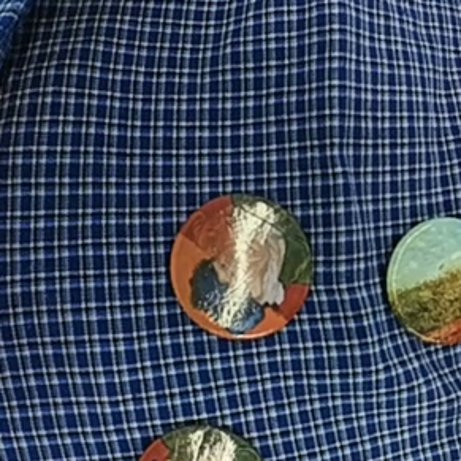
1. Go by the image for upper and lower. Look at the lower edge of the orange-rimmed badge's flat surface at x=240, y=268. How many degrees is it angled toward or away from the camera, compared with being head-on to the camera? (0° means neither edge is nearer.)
2° toward the camera
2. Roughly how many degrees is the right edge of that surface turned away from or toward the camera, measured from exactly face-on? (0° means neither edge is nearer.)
6° away from the camera
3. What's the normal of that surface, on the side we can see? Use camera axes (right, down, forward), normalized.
[0.09, -0.11, -0.99]
